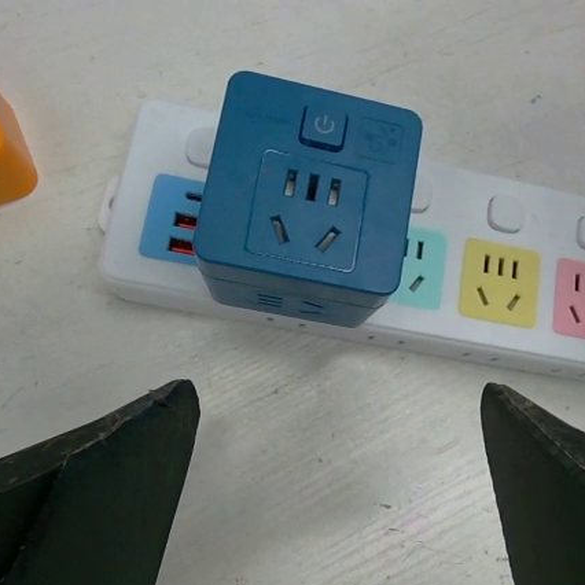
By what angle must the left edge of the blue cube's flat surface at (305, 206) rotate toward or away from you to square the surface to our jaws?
turn it away from me by 9 deg
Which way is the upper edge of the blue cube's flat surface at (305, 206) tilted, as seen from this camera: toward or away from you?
away
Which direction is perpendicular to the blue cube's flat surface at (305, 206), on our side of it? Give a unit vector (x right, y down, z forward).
x=0.03, y=-0.24, z=-0.97
